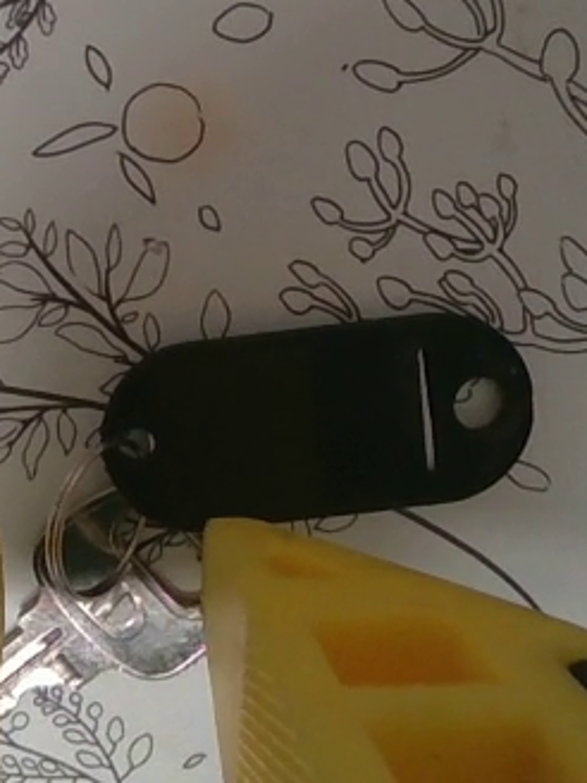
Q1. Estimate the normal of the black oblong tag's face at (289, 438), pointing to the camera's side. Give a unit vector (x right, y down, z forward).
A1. [0.19, 0.31, -0.93]

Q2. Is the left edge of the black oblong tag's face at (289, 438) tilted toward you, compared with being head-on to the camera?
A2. yep

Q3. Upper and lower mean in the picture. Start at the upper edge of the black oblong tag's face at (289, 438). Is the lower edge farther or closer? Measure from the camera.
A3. farther

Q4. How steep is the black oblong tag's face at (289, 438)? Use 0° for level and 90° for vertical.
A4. 1°

